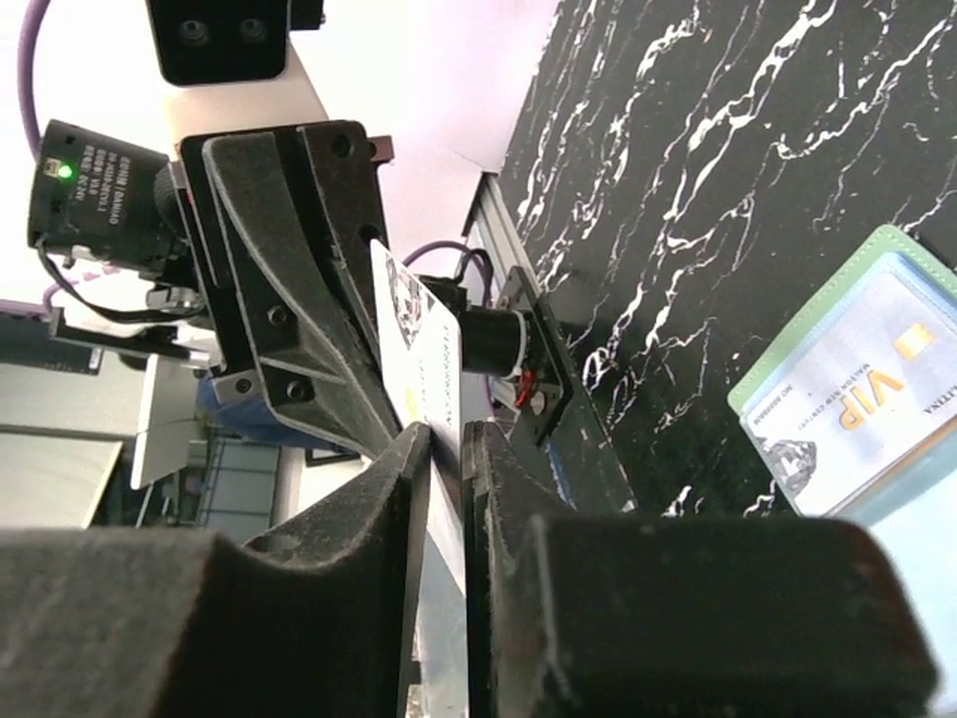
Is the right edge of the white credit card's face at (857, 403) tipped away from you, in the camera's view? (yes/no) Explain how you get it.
Normal (right, down, forward): [-0.94, -0.13, -0.33]
Result: no
